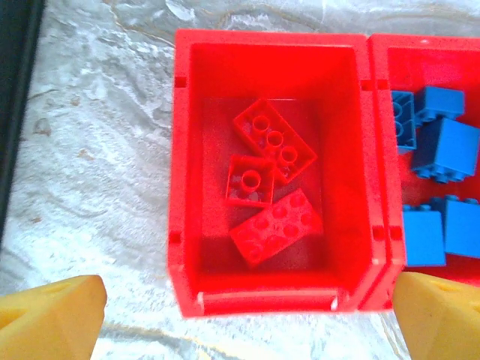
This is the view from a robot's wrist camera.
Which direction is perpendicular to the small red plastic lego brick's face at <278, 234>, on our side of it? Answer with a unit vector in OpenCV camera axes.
[0.03, -0.24, -0.97]

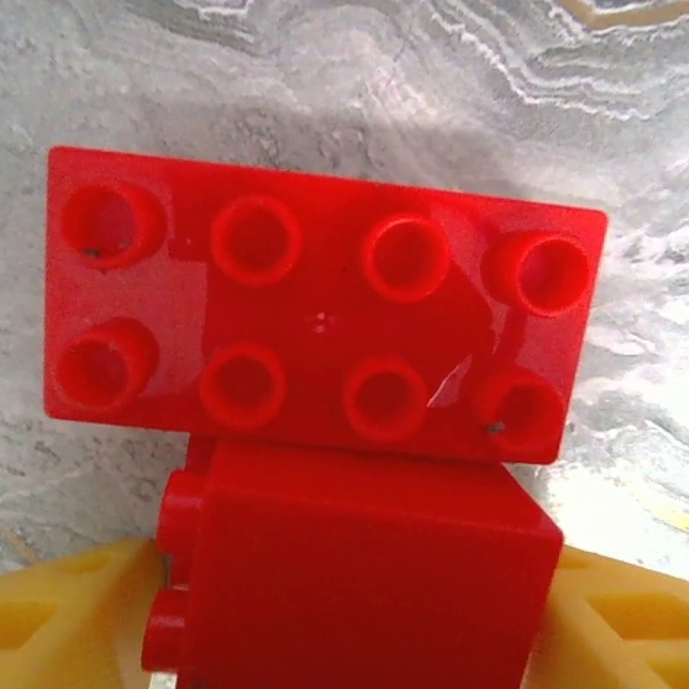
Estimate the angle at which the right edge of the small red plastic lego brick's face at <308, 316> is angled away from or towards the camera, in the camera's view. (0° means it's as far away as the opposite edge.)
2° away from the camera

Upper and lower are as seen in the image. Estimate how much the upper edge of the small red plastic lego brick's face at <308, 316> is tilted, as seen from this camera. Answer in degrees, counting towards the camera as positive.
7

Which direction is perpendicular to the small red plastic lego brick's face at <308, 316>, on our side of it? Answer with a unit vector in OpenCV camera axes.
[0.10, 0.18, -0.98]

